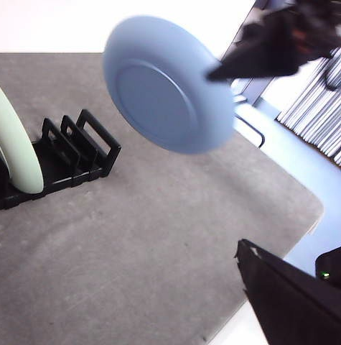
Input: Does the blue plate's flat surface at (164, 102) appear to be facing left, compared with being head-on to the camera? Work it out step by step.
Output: Normal (right, down, forward): [-0.55, 0.67, -0.50]
Result: yes
